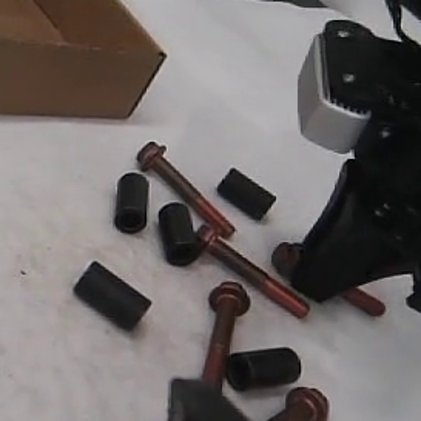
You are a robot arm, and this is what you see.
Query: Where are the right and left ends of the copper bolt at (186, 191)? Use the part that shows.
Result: (232, 235) and (142, 149)
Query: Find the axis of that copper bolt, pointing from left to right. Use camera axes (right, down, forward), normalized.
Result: [0.70, 0.68, -0.22]
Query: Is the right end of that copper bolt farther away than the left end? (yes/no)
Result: No
